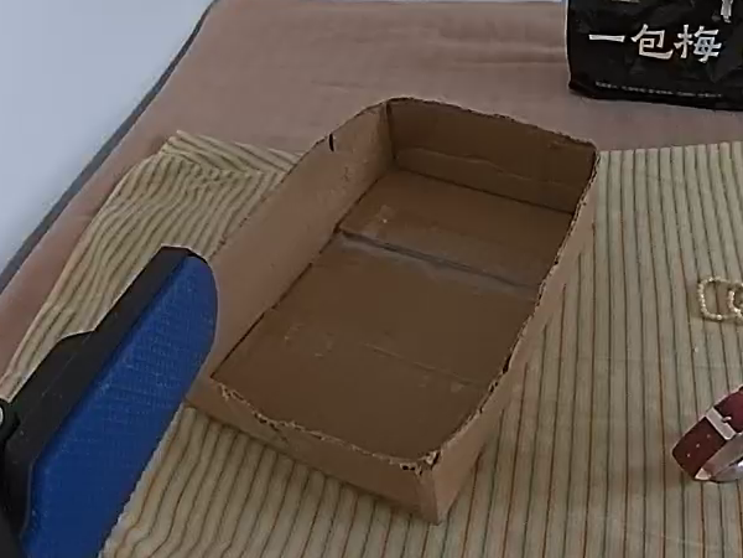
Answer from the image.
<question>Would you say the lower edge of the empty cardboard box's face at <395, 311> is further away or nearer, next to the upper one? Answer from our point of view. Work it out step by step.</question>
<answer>Normal (right, down, forward): [-0.14, -0.69, -0.71]
Result: nearer</answer>
